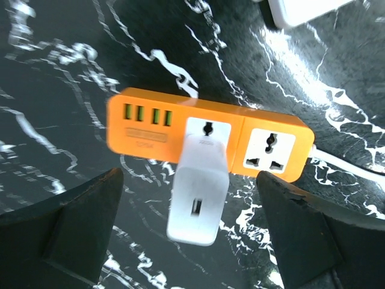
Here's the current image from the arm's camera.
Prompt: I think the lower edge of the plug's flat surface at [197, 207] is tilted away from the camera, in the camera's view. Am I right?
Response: yes

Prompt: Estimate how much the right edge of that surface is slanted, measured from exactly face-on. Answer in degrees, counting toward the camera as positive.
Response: 3

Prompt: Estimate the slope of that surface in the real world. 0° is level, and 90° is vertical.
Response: 2 deg

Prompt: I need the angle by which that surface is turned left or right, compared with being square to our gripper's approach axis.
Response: 4 deg left

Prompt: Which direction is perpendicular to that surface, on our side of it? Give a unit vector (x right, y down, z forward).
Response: [-0.06, 0.33, -0.94]

